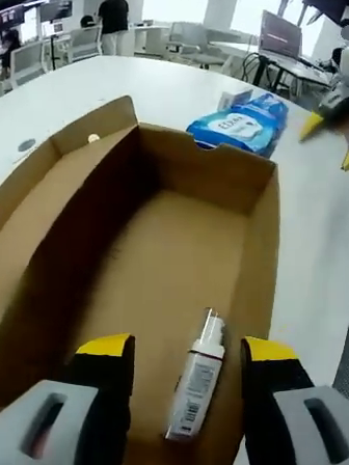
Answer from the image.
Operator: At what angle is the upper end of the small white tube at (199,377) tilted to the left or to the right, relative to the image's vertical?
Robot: 17° right
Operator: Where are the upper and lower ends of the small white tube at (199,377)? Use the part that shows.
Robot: (218,310) and (177,441)
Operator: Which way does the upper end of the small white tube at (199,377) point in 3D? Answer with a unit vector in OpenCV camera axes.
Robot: x=0.32, y=-0.75, z=0.58
